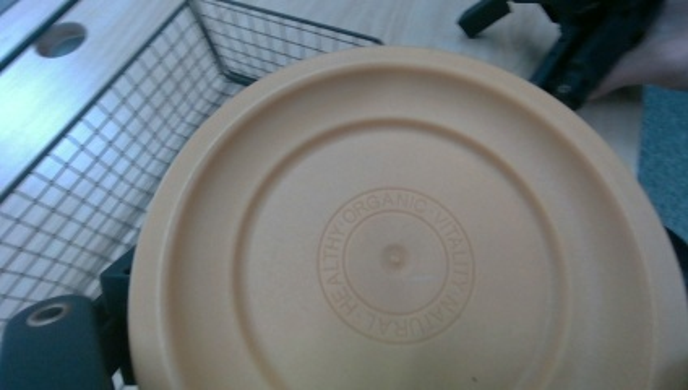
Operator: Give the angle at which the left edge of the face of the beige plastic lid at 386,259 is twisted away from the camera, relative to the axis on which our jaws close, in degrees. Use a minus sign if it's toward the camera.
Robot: 0
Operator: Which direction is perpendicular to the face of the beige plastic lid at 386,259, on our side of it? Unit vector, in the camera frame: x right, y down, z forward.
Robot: [0.00, -0.26, -0.97]
